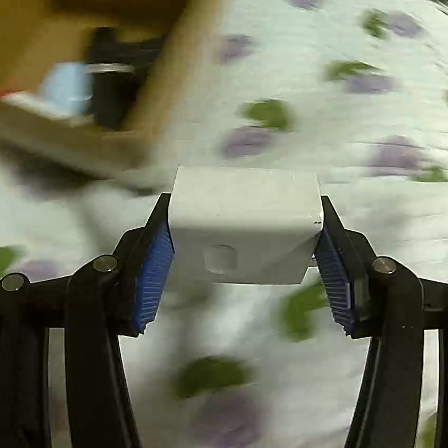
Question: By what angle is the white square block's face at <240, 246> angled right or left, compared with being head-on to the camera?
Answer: 2 deg left

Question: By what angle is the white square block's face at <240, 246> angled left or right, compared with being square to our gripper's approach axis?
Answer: 1 deg left

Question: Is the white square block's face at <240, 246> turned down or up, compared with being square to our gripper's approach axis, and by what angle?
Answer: 15 deg down

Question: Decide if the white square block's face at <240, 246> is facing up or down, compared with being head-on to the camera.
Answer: Down

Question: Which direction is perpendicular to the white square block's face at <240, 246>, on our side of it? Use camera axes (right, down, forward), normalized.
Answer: [-0.06, 0.75, -0.66]

